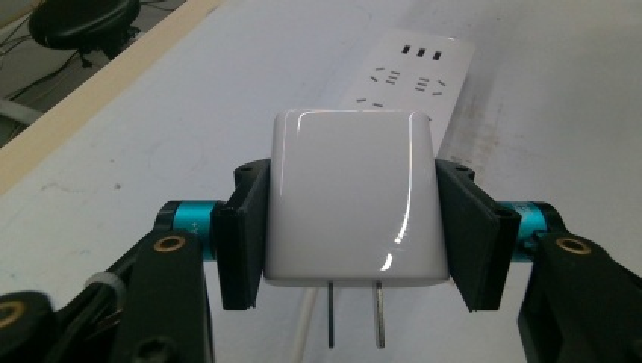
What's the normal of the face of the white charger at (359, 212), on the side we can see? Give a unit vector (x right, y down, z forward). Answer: x=-0.04, y=-0.32, z=-0.95
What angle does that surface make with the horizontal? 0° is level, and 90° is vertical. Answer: 15 deg
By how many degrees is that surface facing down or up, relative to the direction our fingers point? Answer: 36 deg up
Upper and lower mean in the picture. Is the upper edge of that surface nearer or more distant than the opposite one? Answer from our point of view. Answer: more distant
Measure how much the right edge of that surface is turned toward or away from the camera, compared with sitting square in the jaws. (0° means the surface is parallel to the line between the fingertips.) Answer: 2 deg toward
